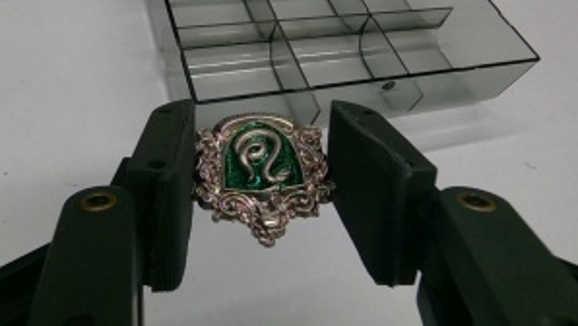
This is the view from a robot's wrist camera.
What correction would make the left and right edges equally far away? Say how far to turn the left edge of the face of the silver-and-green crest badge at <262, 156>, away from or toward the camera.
Turn it 10° away from the camera.
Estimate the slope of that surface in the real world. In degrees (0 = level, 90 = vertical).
12°.
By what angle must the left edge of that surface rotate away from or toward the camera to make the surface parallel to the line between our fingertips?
Turn it 5° away from the camera.
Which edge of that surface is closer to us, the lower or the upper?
The lower edge.
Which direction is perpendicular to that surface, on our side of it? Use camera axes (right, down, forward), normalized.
x=0.22, y=-0.30, z=-0.93
